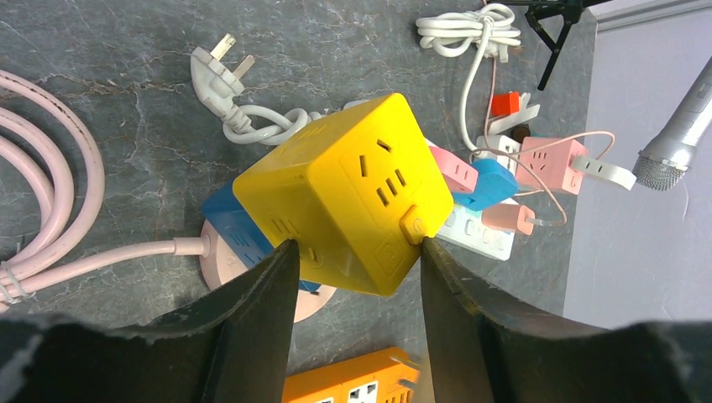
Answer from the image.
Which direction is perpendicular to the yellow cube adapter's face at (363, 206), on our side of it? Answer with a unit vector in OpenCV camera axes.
x=0.61, y=-0.01, z=-0.79

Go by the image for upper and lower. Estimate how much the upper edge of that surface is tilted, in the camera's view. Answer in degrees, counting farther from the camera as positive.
0

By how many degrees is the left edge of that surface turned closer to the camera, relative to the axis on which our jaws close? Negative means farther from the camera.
39

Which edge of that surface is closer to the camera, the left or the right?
left

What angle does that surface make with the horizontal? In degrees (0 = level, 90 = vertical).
7 degrees

